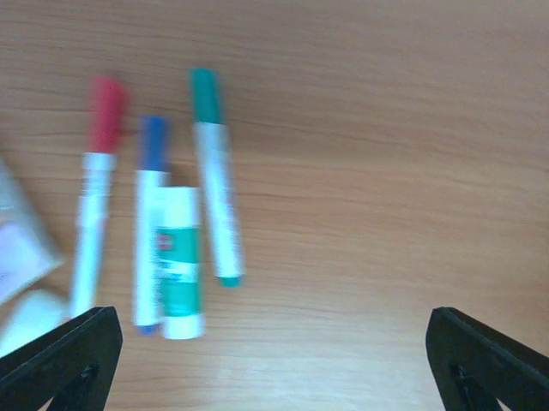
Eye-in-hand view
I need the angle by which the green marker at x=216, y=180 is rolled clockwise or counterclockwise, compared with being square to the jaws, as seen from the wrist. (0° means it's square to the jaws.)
8° counterclockwise

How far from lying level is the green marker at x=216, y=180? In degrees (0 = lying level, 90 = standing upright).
0°

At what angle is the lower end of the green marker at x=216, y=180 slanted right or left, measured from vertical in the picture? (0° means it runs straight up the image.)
8° right

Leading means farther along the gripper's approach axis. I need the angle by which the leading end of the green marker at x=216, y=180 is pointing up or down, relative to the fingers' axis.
67° up

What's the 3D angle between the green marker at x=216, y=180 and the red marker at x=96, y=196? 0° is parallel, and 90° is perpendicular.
17°

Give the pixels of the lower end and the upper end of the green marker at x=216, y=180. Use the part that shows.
x=231, y=287 and x=200, y=67

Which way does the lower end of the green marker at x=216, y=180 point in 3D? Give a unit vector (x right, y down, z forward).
(0.14, 0.99, 0.03)

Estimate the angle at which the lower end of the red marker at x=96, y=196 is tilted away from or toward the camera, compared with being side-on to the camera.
4° away from the camera

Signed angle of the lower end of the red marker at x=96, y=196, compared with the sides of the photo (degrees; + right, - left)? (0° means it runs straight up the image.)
-8

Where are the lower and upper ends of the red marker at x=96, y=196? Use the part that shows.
x=80, y=317 and x=113, y=78

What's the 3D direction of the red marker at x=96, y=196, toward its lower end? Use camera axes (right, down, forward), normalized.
(-0.15, 0.99, 0.02)

